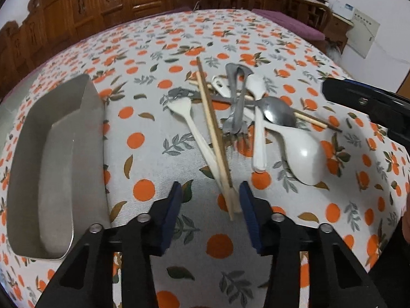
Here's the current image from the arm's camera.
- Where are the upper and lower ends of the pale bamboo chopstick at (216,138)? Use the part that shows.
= (195,57) and (235,219)
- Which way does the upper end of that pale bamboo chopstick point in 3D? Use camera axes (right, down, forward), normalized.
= (-0.17, -0.86, 0.48)
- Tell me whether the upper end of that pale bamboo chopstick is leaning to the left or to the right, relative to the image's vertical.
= left
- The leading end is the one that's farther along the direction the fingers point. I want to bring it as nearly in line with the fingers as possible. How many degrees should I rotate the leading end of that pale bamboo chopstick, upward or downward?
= turn it 42° down
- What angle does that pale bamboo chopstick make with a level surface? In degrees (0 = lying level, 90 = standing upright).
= 0°
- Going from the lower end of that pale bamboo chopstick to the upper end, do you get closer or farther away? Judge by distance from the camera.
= farther away
